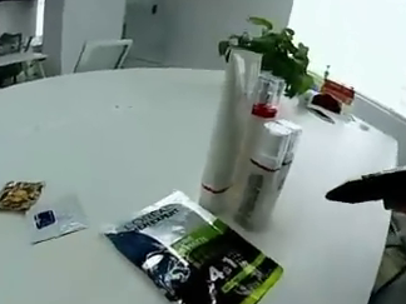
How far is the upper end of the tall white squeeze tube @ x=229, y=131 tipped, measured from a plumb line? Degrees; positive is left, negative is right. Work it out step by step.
Ends: upper x=246, y=50; lower x=210, y=212
Axis, lower to upper (right, down, forward): (0.17, -0.90, -0.41)
Up: (0.19, -0.89, -0.41)
Result: 1
